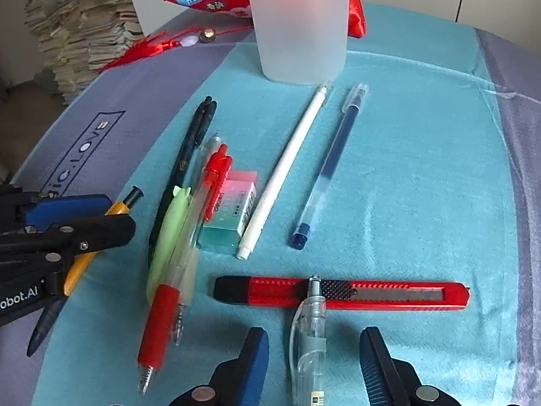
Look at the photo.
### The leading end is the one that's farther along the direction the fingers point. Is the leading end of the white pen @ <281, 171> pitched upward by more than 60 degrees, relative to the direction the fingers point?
No.

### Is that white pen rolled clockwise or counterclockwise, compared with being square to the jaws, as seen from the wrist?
CW.

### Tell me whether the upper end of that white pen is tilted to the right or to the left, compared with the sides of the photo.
Right.

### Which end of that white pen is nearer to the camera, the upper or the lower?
Lower.

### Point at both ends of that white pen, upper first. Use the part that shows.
<324, 85> and <240, 259>

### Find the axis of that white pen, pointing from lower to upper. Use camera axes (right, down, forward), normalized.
(0.35, -0.78, 0.51)

